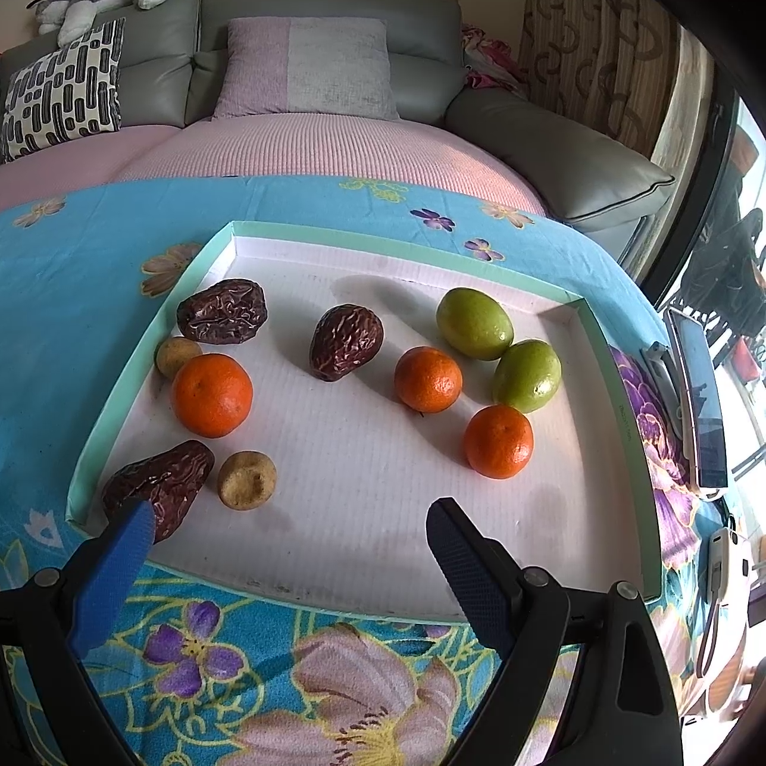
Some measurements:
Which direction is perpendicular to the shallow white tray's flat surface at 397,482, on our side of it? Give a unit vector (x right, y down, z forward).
[0.21, -0.60, -0.77]

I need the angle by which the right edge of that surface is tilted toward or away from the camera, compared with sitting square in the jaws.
0 deg.

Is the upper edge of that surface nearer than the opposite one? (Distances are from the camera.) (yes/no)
No.

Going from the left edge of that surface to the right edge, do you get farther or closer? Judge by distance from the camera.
Farther.

